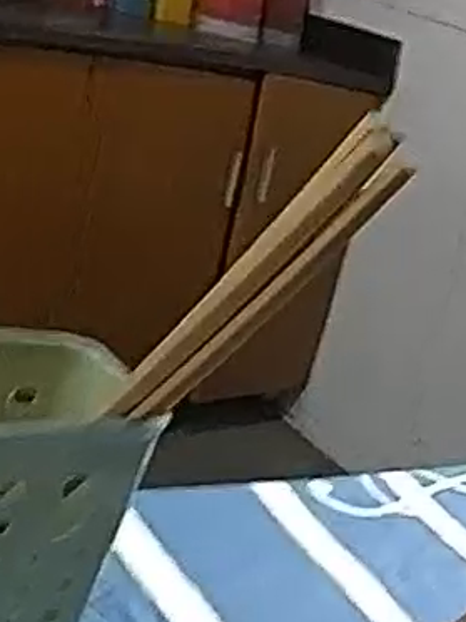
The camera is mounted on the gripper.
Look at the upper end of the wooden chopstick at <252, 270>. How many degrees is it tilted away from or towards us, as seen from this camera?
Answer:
towards by 10°
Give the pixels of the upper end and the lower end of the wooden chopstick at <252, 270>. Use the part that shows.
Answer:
<385, 124> and <112, 413>
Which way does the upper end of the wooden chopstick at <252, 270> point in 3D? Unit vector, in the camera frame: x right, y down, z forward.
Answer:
(0.70, -0.68, -0.21)
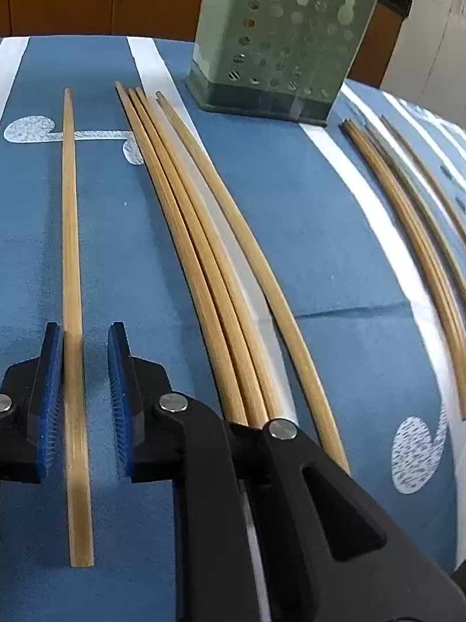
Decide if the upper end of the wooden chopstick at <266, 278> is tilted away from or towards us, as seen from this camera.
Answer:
away
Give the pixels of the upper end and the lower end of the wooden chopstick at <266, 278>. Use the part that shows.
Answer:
<157, 93> and <340, 476>
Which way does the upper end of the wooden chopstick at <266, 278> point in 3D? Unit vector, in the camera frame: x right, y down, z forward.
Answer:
(-0.36, -0.86, 0.36)
